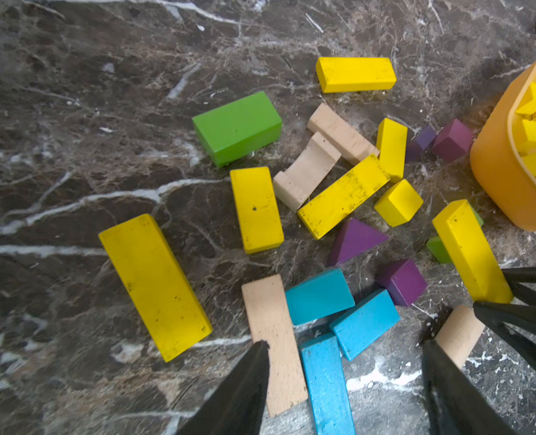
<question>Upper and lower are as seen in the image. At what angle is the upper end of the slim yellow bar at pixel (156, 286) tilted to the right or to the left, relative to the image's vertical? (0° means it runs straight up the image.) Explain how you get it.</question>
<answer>Ends: upper (124, 221); lower (187, 348)
Result: left by 26 degrees</answer>
